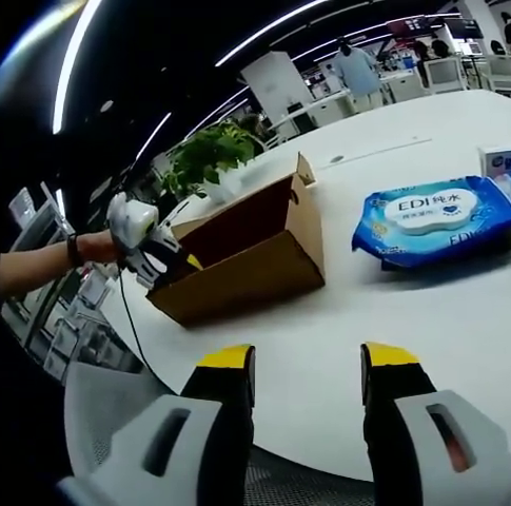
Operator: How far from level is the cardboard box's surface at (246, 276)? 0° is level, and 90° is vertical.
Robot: 89 deg
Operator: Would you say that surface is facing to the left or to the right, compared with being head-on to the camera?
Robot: left
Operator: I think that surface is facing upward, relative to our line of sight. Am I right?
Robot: no
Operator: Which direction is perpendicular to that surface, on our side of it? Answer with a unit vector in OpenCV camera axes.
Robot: x=-0.16, y=0.67, z=-0.73
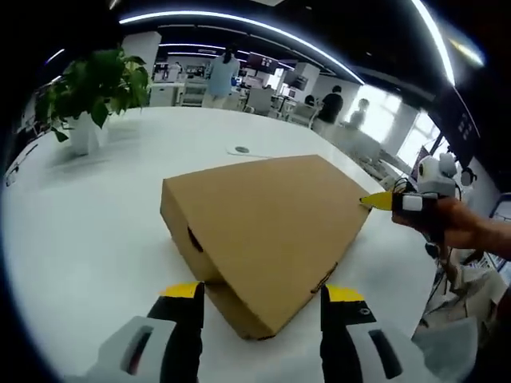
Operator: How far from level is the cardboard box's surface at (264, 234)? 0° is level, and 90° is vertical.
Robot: 1 deg
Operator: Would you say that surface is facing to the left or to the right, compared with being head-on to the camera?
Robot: right
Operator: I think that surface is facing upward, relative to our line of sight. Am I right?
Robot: yes
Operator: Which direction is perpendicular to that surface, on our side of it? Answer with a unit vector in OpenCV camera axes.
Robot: x=0.26, y=-0.77, z=-0.58
